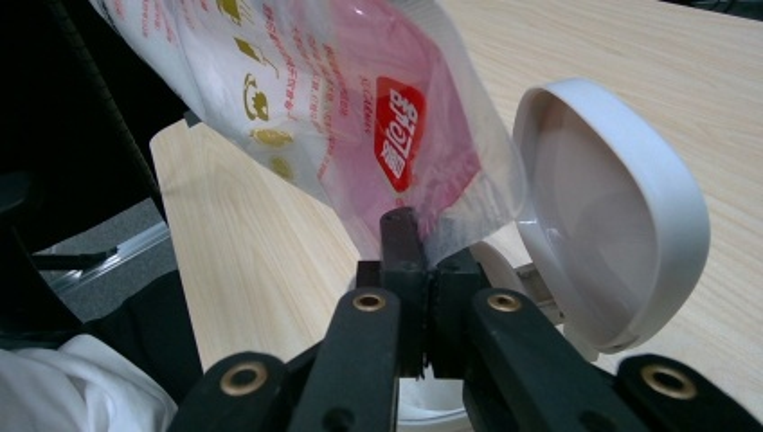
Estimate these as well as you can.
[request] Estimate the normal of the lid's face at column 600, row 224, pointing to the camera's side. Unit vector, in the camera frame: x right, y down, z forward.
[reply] (-0.99, 0.17, -0.01)
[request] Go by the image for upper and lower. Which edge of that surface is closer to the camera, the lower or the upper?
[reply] the upper edge
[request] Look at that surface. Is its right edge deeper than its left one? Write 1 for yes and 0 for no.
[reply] 0
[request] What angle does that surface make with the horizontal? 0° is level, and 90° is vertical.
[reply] 82°
